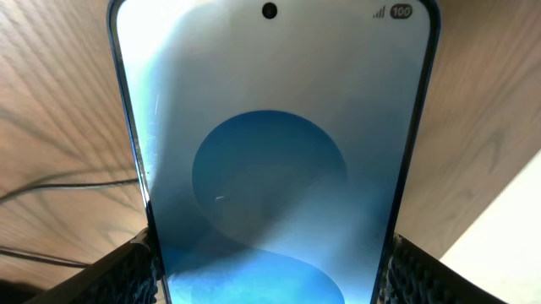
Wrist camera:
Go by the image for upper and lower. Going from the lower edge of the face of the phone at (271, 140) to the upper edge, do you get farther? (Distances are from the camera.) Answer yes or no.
No
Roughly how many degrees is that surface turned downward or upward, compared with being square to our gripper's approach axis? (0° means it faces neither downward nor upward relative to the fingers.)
4° up
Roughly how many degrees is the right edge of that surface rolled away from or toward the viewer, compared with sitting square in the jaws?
0°
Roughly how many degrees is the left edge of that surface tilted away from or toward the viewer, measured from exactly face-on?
1° away
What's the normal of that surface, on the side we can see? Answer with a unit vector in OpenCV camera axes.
(-0.01, 0.37, -0.93)
